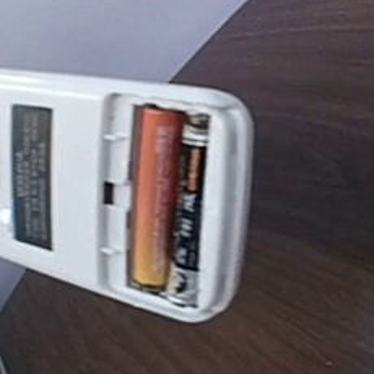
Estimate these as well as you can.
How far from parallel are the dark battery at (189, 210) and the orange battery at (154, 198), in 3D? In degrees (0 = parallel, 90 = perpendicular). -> 2°
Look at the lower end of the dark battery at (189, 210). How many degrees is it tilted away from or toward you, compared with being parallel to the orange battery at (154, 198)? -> toward by 1°
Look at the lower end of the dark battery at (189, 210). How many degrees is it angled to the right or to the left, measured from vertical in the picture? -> left by 4°
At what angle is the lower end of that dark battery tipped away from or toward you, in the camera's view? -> away by 14°
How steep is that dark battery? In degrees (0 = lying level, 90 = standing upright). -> 38°
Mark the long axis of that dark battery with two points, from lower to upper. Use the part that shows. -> (184, 306) and (199, 115)
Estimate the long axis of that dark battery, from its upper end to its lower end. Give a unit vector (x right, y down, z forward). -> x=-0.08, y=0.98, z=0.19
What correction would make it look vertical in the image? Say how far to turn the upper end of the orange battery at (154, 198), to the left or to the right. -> turn it left by 3°
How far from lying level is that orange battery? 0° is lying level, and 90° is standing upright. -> 40°
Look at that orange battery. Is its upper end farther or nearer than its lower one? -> nearer
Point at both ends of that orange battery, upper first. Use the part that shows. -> (161, 107) and (152, 290)
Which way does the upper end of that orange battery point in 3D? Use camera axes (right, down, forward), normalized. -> x=0.07, y=-0.97, z=-0.21
